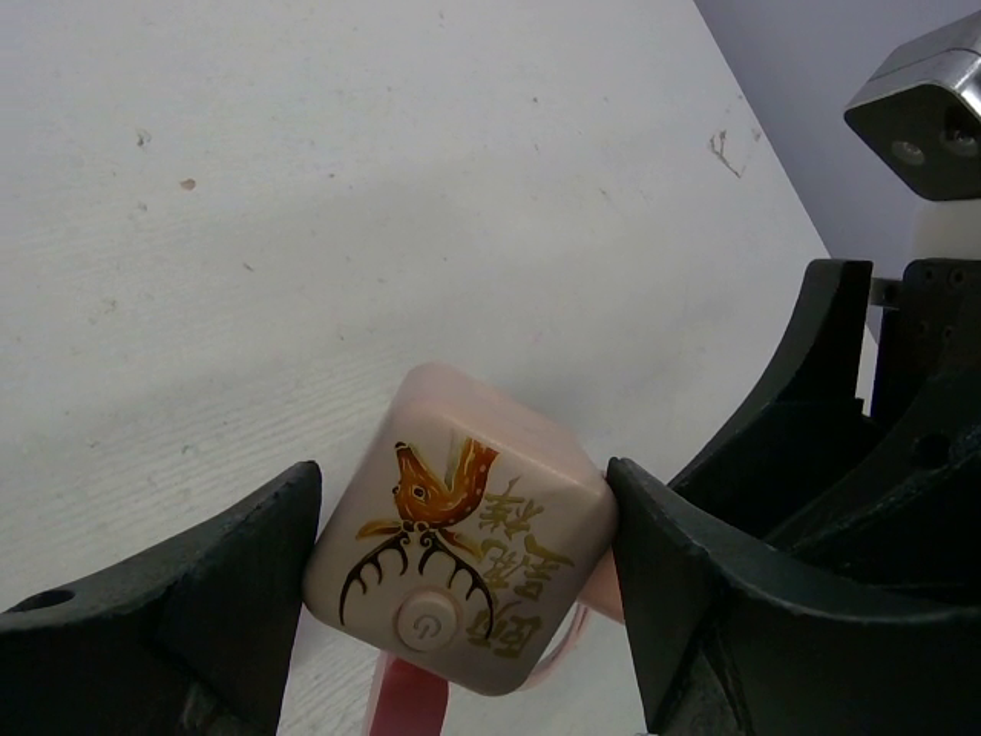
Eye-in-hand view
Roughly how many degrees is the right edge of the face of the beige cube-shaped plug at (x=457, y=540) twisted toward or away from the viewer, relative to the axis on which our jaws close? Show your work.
Normal (right, down, forward): (0.09, 0.08, -0.99)
Line between the fingertips: (1.00, 0.00, 0.00)
Result: 5° away

